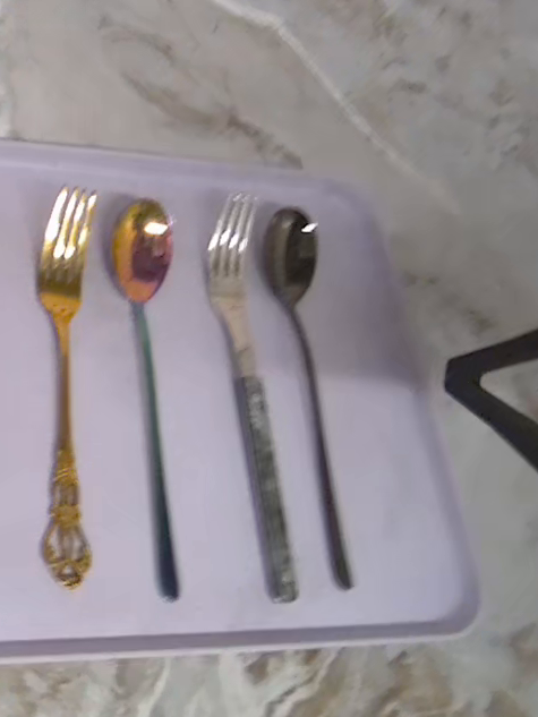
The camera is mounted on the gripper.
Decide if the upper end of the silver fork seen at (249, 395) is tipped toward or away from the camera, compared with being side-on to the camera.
away
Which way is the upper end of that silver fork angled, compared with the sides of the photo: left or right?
left
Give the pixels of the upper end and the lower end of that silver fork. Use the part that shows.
(214, 199) and (287, 602)
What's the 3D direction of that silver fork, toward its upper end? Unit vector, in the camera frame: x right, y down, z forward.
[-0.17, -0.93, 0.31]
